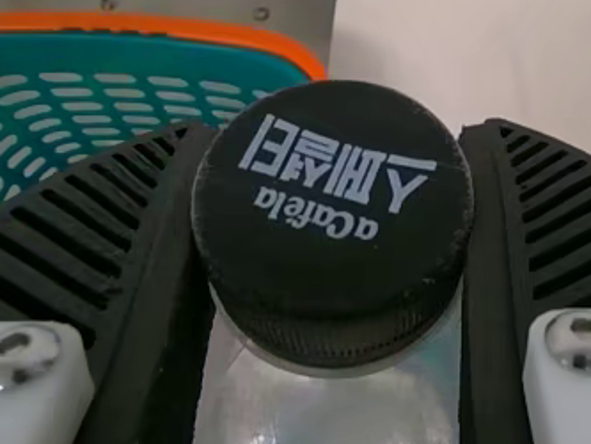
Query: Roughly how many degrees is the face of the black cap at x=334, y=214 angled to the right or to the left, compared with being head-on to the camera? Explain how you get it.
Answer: Normal (right, down, forward): (-0.10, -0.44, -0.89)
Result: 3° left.
